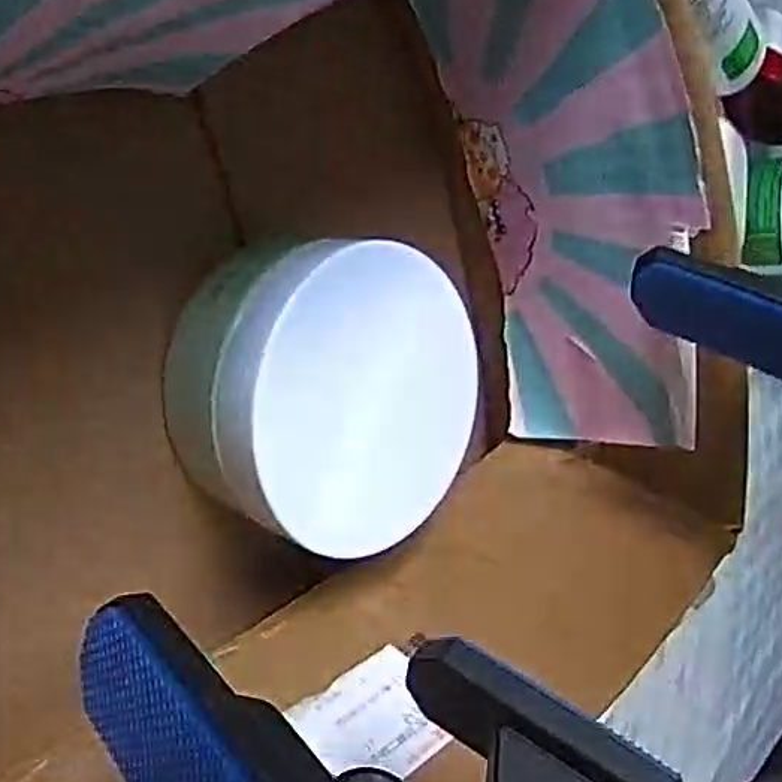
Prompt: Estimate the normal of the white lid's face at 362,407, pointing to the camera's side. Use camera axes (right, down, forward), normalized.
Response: (0.66, 0.14, -0.74)

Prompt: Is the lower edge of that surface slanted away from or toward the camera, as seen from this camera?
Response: Away.

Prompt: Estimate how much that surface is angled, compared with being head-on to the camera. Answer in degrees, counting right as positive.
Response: 40

